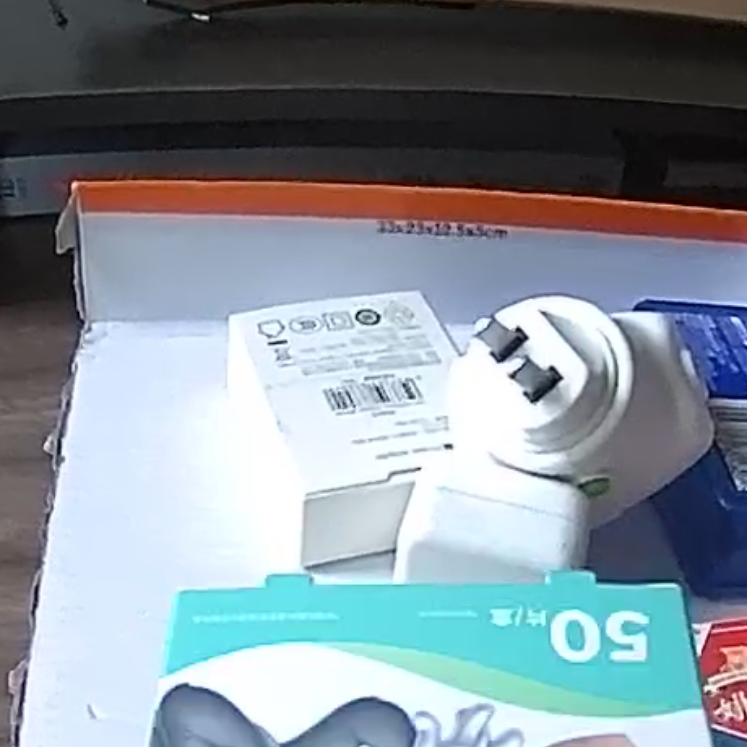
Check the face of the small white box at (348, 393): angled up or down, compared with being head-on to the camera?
Up.
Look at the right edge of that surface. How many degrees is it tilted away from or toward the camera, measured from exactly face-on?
5° away from the camera.
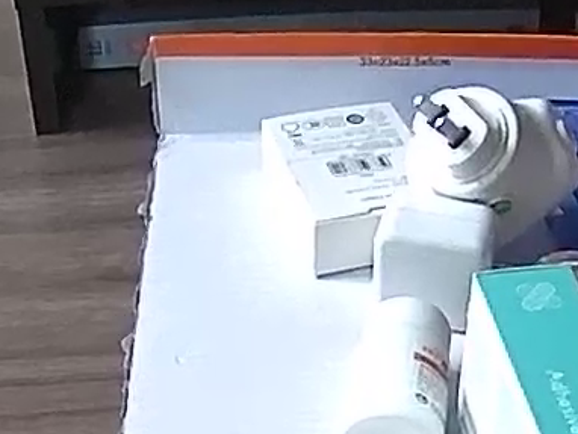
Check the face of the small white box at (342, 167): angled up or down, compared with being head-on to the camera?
Up.
